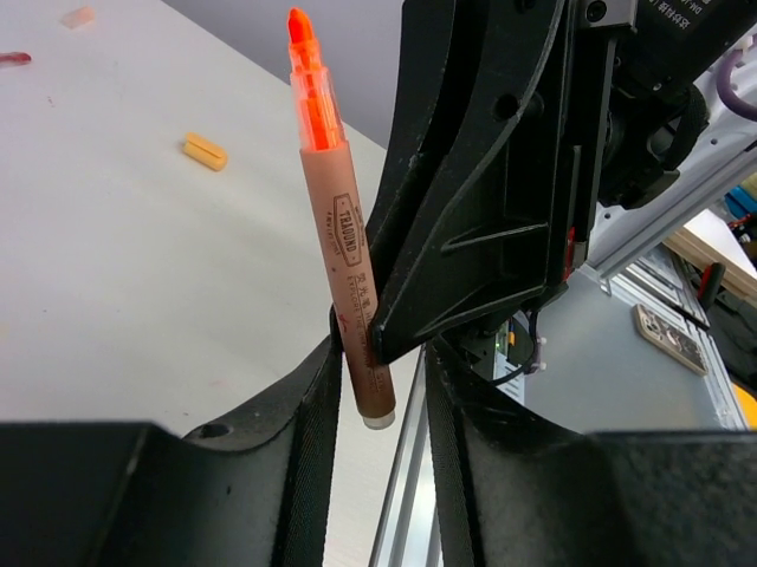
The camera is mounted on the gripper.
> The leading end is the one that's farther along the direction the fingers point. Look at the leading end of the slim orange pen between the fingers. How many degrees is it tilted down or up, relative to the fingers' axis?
67 degrees up
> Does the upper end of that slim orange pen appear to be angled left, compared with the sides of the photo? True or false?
true
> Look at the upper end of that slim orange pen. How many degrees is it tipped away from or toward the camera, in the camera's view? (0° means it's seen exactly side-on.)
24 degrees toward
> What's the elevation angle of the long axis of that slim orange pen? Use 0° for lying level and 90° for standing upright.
48 degrees
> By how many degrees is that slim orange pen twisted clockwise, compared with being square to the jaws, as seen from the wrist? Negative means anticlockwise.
-8
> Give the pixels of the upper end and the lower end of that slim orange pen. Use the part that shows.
x=299, y=7 and x=376, y=429
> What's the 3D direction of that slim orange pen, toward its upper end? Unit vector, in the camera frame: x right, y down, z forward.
[-0.13, -0.88, -0.45]
